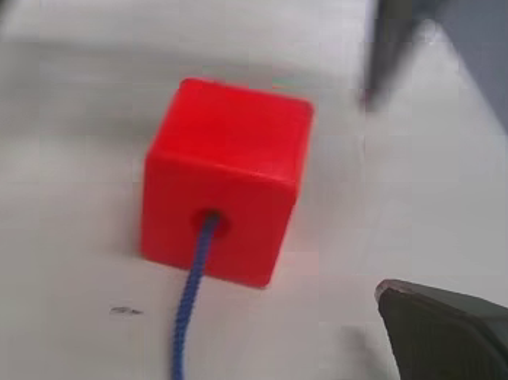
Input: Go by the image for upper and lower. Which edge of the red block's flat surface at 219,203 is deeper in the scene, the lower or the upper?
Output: The lower edge.
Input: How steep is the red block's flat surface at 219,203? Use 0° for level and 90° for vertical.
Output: 87°.
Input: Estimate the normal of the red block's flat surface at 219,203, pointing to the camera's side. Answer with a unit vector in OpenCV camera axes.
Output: (-0.13, 0.56, -0.82)
